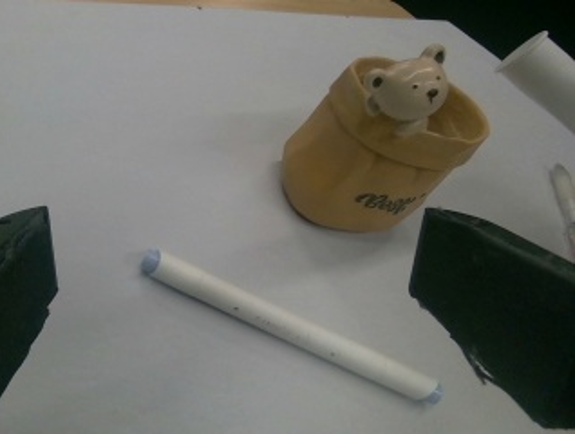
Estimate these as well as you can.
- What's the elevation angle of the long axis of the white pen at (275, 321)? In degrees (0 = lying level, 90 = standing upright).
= 1 deg.
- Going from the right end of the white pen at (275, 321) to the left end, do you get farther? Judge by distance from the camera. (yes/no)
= No.
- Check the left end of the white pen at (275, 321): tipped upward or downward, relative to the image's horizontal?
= Upward.
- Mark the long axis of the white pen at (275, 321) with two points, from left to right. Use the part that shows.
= (143, 258) and (440, 399)
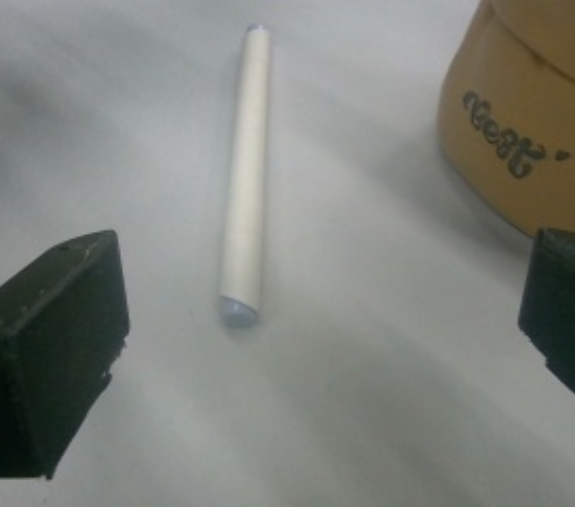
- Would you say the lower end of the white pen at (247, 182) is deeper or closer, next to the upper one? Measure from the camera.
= Closer.
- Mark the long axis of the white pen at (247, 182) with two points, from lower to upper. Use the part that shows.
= (239, 326) and (256, 25)
